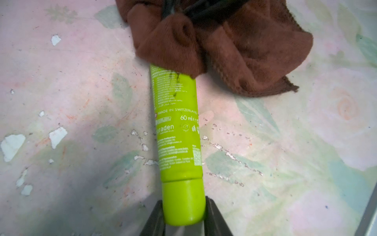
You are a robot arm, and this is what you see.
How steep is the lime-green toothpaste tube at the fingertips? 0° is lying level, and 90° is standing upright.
1 degree

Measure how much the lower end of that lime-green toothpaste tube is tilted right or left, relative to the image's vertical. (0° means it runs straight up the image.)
right by 3 degrees

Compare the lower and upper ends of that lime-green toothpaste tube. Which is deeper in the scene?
upper

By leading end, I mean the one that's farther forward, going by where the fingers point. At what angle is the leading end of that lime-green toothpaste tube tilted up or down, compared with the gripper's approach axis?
up by 48 degrees

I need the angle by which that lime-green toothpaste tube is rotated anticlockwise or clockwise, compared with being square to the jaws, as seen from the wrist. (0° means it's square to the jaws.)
anticlockwise by 5 degrees

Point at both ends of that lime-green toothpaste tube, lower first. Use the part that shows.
[184, 225] and [175, 63]

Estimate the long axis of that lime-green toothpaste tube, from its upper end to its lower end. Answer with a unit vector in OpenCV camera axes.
(0.08, 0.95, -0.30)

